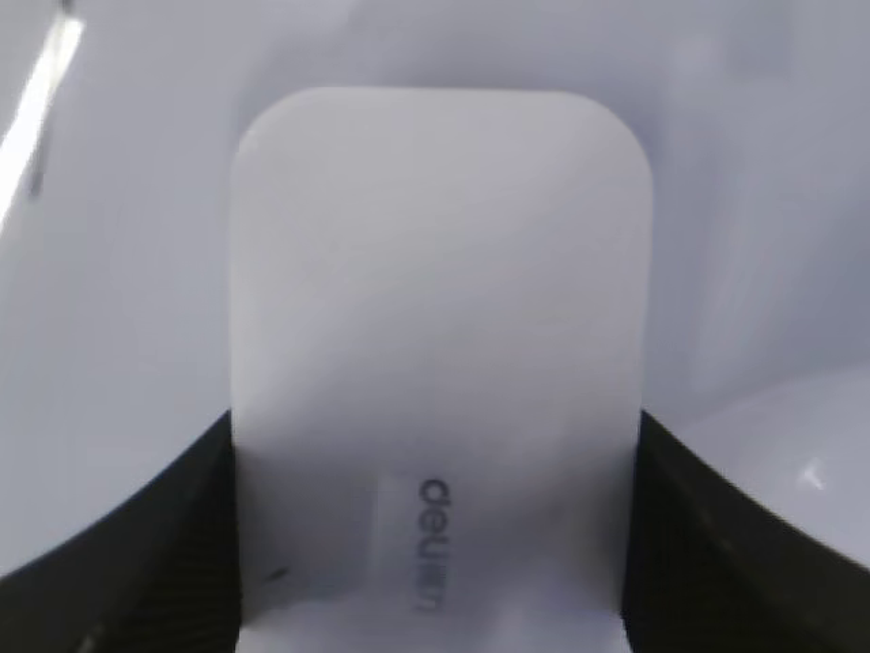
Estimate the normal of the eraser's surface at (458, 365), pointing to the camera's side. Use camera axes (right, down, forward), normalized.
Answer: [-0.03, 0.19, -0.98]
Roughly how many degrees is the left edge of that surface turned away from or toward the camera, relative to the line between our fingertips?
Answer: 3° away.
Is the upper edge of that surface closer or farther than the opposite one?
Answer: Closer.
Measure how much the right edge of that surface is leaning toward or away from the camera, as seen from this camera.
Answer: 0°.
